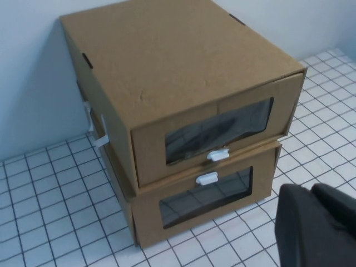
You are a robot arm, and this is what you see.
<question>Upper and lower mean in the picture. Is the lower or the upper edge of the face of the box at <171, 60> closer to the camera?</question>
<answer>the lower edge</answer>
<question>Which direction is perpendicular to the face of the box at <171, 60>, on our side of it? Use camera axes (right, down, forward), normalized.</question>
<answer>[-0.02, -0.71, -0.70]</answer>
